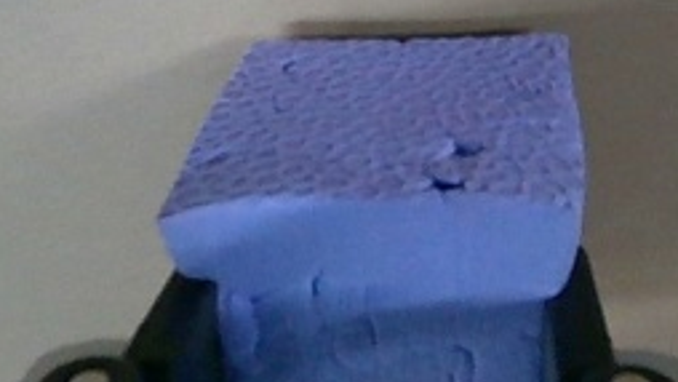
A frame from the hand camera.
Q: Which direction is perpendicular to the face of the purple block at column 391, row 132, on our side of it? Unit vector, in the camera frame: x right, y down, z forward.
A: [-0.07, -0.88, -0.47]
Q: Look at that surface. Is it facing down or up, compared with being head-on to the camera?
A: up
